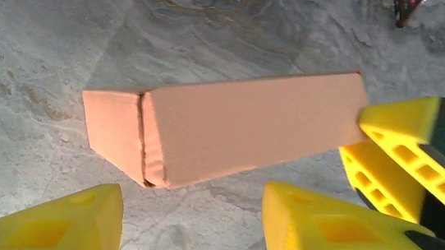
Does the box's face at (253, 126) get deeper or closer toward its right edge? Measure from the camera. deeper
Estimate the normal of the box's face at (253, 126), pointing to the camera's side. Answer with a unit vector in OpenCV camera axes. [0.59, -0.01, -0.81]
